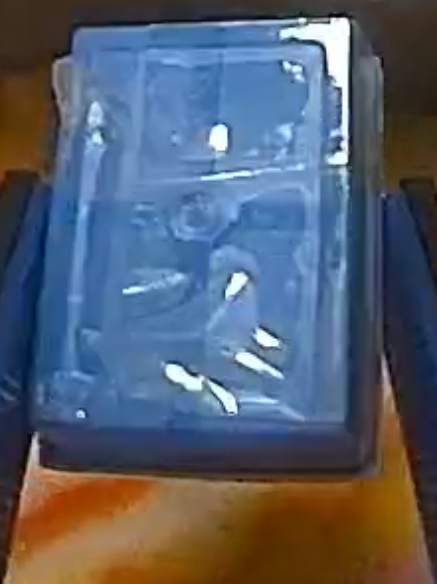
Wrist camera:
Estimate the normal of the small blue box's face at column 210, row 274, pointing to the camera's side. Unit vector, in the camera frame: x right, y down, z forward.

(-0.18, -0.29, -0.94)

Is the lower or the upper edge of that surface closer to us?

Lower

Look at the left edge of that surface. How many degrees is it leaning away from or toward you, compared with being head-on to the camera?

11° away

